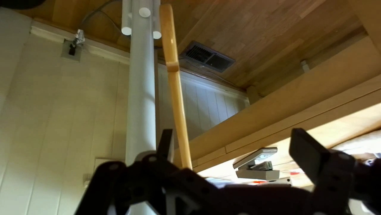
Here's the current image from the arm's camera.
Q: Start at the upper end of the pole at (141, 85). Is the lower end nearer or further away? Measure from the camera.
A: Nearer.
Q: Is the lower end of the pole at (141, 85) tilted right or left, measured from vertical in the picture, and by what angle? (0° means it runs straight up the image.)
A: 1 degree left.
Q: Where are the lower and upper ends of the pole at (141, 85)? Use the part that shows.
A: (140, 164) and (142, 0)
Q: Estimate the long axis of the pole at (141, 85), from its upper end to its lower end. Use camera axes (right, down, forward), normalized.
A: (0.10, 0.88, -0.47)
